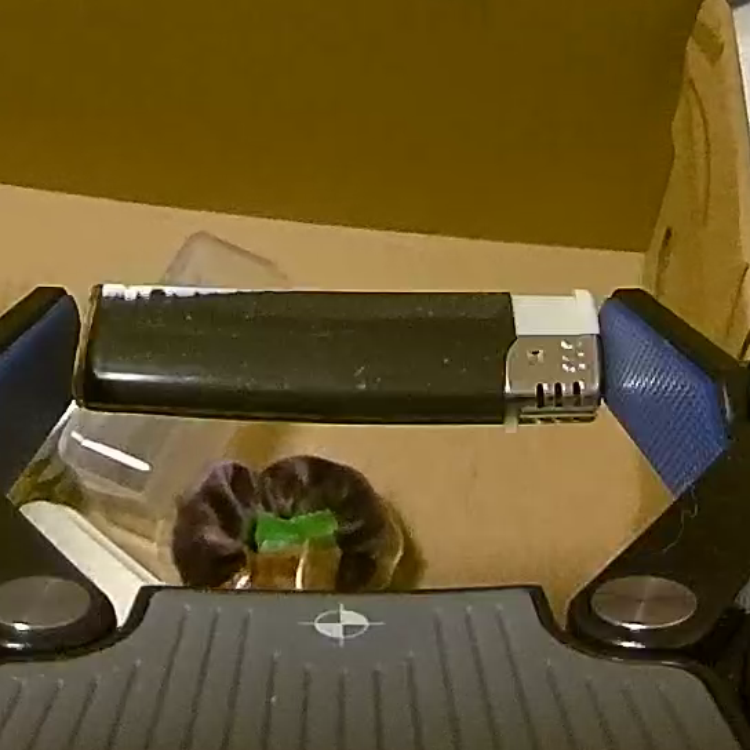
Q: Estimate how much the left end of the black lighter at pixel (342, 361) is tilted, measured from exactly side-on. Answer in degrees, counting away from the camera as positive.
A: 3
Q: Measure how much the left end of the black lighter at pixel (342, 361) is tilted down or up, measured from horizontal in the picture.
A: 2 degrees up
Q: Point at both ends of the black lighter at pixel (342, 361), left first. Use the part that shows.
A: (78, 345) and (606, 363)
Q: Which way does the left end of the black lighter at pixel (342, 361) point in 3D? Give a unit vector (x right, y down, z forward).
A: (-1.00, -0.03, 0.01)
